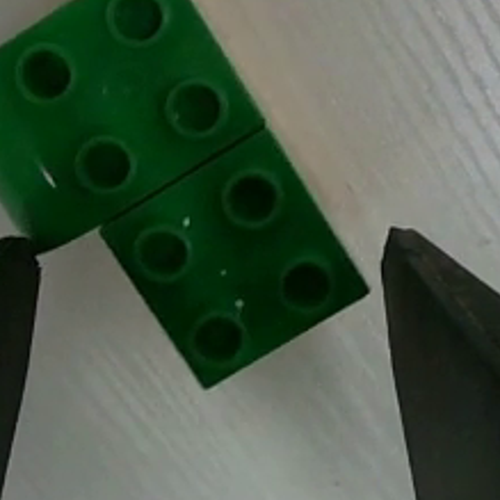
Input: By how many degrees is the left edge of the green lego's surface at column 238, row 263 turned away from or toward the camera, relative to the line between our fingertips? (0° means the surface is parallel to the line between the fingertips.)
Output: 3 deg toward.
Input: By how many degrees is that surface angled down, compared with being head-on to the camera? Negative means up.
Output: 16
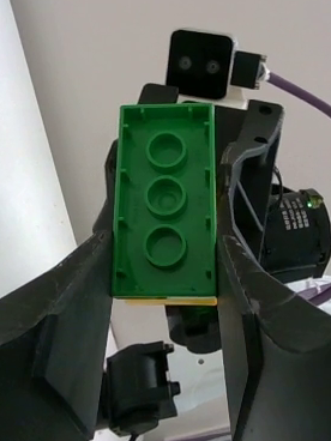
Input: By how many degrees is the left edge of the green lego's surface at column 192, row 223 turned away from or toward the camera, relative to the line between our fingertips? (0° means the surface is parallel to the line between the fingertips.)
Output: 3 deg away.
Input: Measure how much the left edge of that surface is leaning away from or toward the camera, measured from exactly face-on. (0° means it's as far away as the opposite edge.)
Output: 3 deg away.
